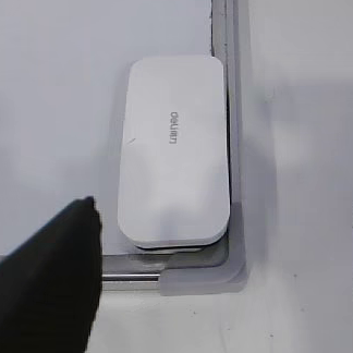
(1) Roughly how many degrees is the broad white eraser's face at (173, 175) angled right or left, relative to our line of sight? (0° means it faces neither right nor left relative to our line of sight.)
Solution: 7 degrees left
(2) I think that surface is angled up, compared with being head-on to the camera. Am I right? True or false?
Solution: true
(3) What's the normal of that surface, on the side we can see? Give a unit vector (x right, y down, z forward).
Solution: (-0.10, -0.47, -0.88)
